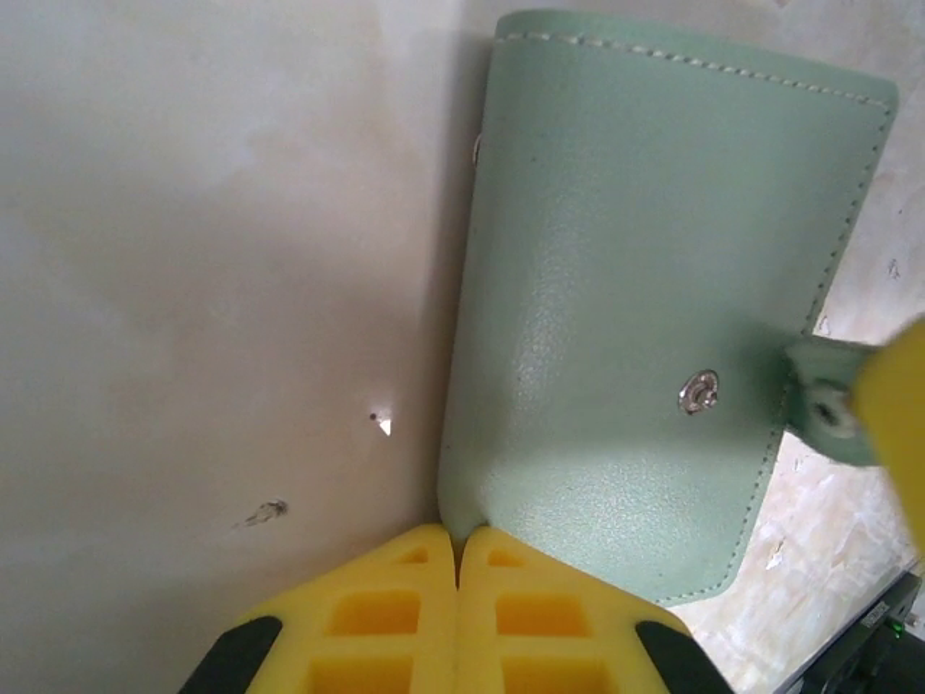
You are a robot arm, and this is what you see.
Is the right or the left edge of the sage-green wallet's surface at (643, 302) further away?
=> Right.
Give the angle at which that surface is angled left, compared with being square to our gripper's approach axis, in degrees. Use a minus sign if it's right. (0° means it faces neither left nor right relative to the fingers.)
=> -22
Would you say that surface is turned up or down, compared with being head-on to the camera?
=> Down.
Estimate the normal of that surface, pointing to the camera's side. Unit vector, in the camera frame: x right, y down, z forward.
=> (0.38, 0.38, -0.84)
